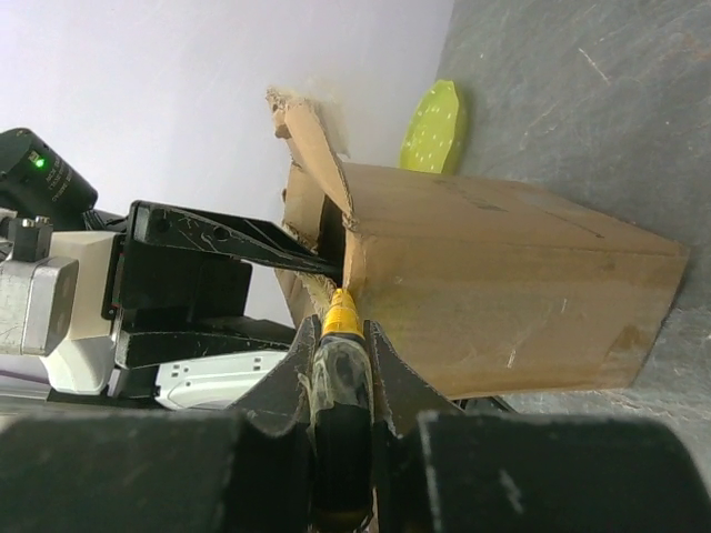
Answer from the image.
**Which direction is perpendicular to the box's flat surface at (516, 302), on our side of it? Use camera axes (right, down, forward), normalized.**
x=0.32, y=0.38, z=-0.87

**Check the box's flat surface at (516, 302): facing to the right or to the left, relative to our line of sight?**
to the right

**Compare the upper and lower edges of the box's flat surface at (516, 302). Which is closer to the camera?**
the upper edge

